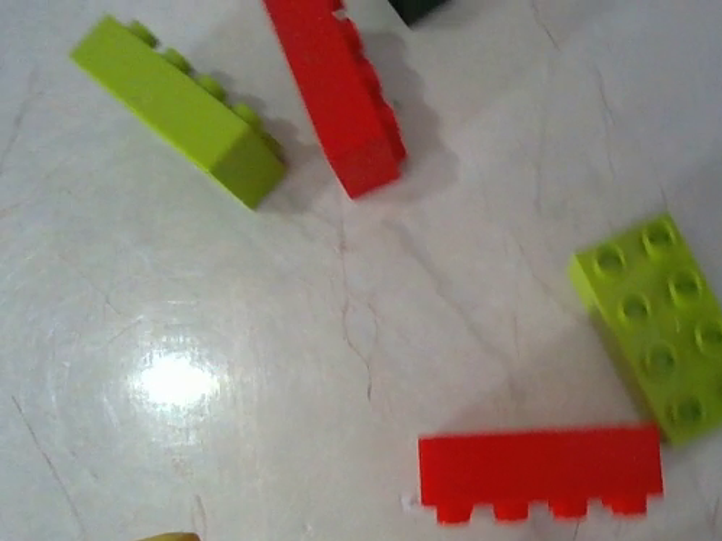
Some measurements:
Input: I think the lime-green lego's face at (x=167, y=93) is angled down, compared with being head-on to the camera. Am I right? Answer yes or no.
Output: No.
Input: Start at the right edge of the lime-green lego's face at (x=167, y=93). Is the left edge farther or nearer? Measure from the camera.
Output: Farther.
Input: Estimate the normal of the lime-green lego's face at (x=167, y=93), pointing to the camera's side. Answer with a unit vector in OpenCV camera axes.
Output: (-0.21, -0.29, -0.93)
